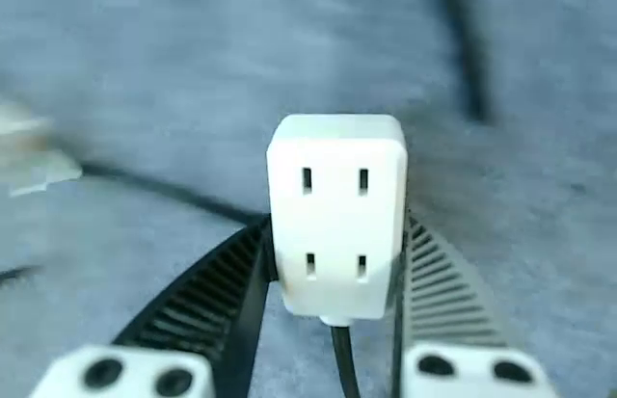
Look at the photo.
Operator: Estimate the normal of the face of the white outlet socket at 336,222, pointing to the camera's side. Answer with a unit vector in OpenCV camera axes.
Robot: (-0.17, 0.47, -0.86)
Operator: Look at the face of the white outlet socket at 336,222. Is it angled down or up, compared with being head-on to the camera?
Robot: Down.
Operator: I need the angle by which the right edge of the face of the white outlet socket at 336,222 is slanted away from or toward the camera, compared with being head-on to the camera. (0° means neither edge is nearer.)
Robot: 7 deg toward the camera.
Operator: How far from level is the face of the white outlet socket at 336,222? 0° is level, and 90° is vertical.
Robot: 1 deg.
